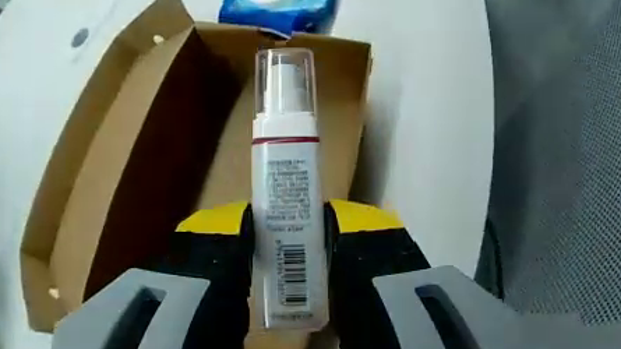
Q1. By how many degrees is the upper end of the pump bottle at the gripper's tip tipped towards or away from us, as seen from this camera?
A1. Away by 4°.

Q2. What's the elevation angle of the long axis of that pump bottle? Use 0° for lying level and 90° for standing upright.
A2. 6°.

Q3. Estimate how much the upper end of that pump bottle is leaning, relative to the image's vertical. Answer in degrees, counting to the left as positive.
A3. 3

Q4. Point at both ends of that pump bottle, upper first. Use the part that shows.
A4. (282,48) and (295,333)

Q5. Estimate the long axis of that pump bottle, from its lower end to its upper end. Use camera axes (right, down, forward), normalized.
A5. x=-0.06, y=-0.99, z=0.11

